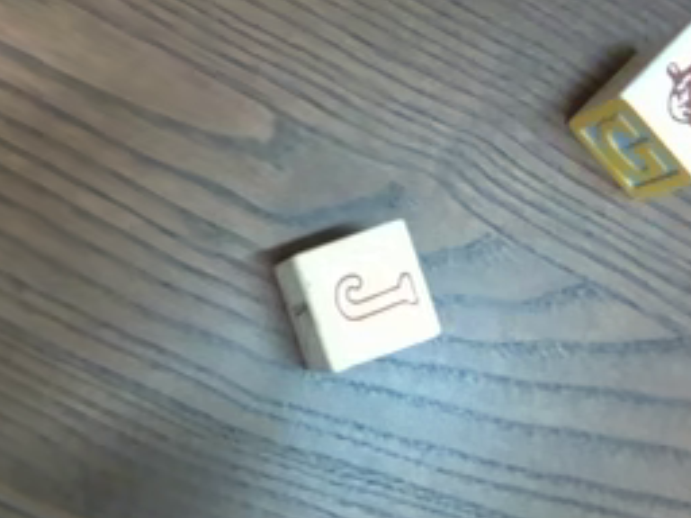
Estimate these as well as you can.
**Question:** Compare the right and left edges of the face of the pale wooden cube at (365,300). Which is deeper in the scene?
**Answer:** the right edge

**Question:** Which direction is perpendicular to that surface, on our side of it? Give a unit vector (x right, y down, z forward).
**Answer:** (0.21, -0.11, -0.97)

